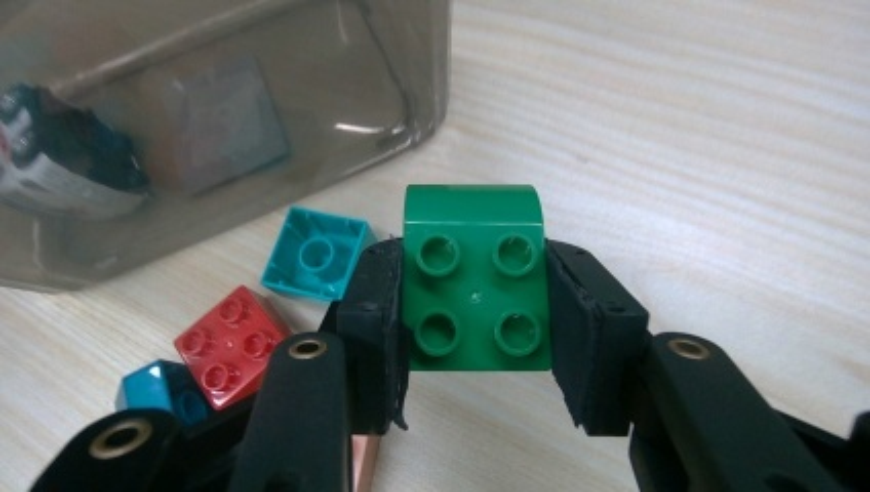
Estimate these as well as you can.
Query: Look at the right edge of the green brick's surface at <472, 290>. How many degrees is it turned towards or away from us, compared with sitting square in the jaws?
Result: 2 deg towards us
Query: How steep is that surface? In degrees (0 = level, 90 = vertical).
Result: 15 deg
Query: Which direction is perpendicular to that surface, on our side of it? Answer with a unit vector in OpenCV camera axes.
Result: x=-0.03, y=-0.12, z=-0.99
